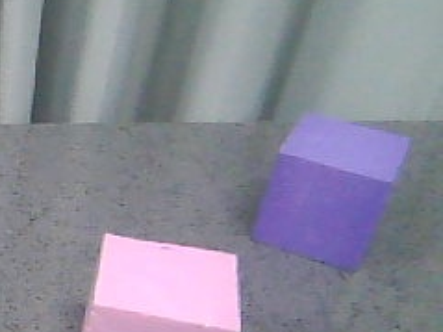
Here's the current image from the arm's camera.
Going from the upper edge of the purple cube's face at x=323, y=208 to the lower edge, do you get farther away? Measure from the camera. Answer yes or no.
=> yes
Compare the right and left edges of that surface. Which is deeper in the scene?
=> left
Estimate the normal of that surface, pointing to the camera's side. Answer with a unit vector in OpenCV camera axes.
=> (-0.29, 0.40, -0.87)
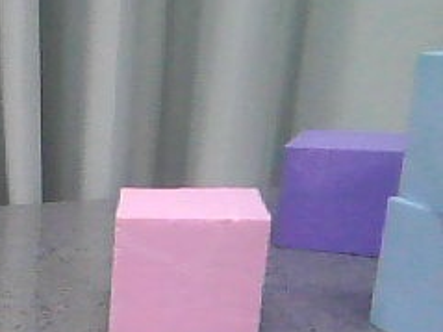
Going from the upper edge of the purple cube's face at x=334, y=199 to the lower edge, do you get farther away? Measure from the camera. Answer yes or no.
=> yes
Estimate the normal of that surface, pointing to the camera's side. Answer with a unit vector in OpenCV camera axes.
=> (-0.25, 0.18, -0.95)
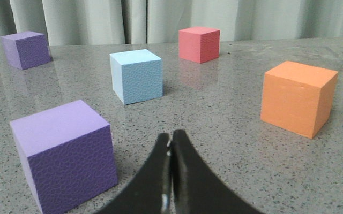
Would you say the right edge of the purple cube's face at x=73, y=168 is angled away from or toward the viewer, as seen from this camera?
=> away
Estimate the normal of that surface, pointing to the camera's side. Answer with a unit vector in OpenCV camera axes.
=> (0.63, 0.33, -0.70)
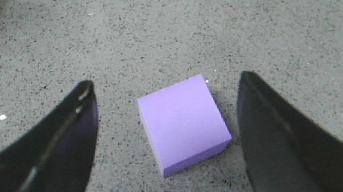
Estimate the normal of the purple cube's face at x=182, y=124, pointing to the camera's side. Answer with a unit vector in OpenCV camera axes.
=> (0.03, -0.29, -0.96)
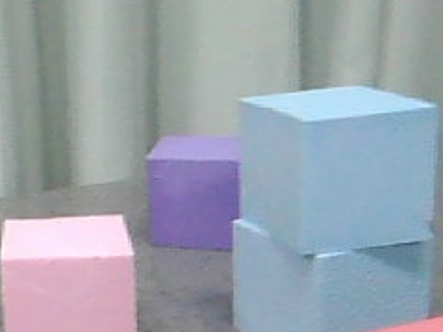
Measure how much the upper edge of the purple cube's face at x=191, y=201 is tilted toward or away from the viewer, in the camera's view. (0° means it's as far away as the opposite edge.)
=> 18 deg toward
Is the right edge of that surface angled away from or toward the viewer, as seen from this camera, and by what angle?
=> 11 deg toward
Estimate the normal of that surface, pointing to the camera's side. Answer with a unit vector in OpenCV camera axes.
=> (-0.15, 0.28, -0.95)
